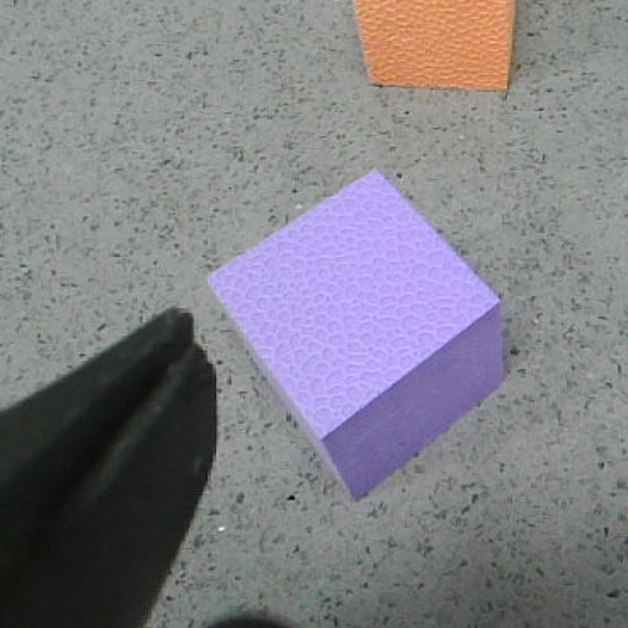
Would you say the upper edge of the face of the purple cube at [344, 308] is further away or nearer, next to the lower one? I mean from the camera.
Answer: Further away.
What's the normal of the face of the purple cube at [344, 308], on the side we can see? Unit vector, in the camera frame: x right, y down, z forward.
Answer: [-0.18, -0.44, -0.88]
